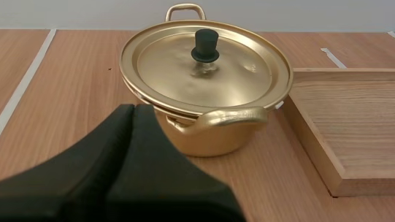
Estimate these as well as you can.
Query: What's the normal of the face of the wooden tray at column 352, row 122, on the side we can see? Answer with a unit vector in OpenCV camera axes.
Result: x=0.10, y=-0.73, z=-0.68
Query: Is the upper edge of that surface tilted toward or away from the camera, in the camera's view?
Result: Away from the camera
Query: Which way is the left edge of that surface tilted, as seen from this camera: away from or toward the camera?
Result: Toward the camera
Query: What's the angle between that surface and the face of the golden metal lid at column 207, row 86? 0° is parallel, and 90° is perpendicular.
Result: 1°
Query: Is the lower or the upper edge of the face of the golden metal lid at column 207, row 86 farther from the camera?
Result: The upper edge
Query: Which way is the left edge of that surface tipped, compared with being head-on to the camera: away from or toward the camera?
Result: Toward the camera
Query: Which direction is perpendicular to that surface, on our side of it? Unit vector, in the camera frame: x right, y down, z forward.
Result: x=0.10, y=-0.74, z=-0.67
